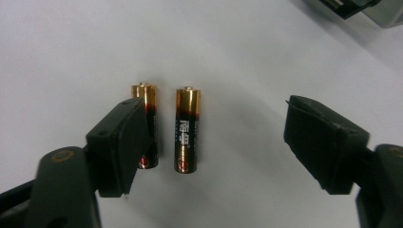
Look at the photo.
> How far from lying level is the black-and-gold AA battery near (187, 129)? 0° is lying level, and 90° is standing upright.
0°
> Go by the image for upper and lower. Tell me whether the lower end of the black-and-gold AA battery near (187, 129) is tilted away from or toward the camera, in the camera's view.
away
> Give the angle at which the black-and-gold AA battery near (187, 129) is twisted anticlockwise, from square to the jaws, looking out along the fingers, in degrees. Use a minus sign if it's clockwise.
-5
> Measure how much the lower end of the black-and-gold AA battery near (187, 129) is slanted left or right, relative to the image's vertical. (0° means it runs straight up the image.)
left by 4°
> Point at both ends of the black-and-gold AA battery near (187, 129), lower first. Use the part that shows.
(183, 173) and (190, 86)
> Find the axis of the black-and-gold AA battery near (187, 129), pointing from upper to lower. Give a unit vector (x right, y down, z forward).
(-0.09, 0.98, 0.17)
